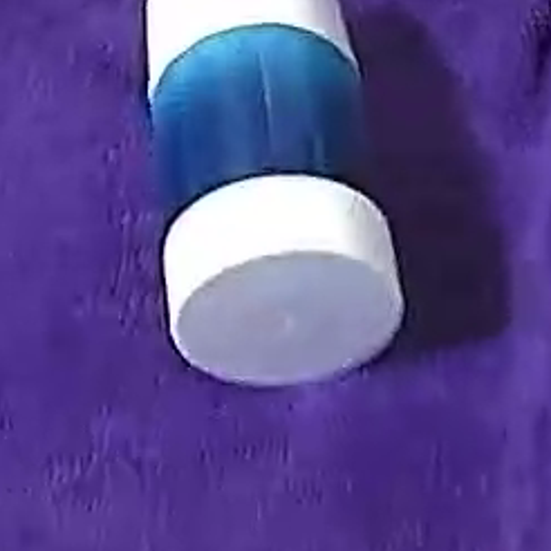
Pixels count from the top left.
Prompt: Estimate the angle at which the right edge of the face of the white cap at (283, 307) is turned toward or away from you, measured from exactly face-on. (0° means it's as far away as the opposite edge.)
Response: 10° away.

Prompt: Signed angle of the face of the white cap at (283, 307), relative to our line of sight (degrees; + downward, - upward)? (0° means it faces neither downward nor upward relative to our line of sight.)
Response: 52

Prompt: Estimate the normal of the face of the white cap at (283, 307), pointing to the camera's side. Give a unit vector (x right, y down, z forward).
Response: x=0.10, y=0.77, z=-0.63

